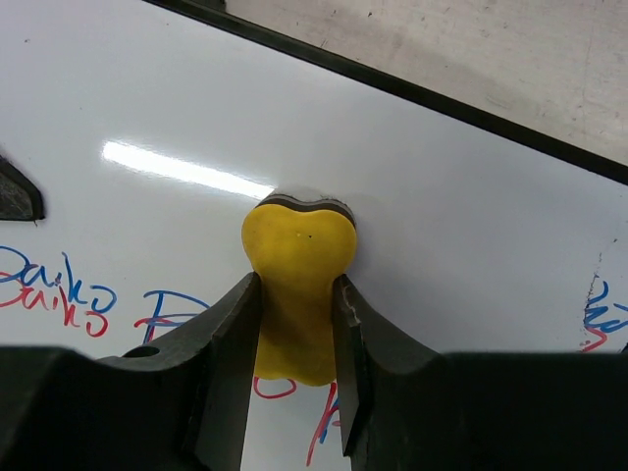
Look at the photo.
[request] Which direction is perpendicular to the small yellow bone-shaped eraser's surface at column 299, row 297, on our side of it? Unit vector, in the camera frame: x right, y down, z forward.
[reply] x=-0.06, y=0.37, z=-0.93
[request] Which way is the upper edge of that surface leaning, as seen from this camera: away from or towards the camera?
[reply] Towards the camera.
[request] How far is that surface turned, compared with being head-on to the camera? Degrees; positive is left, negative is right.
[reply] 6
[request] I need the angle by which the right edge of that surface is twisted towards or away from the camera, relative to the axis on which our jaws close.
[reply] Towards the camera by 3 deg.
